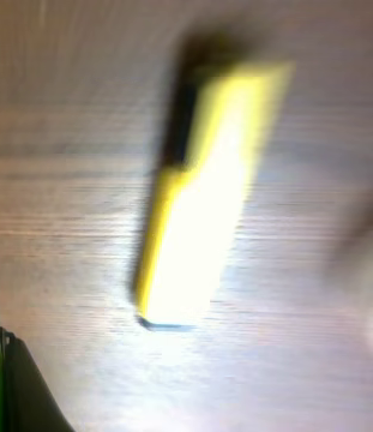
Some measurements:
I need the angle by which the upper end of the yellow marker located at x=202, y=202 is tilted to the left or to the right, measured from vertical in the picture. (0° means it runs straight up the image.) right by 18 deg
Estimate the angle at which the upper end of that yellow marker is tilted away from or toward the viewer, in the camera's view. toward by 32 deg
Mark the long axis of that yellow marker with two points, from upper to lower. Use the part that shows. x=247, y=60 and x=161, y=330
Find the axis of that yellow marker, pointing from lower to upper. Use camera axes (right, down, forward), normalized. (0.22, -0.82, -0.52)
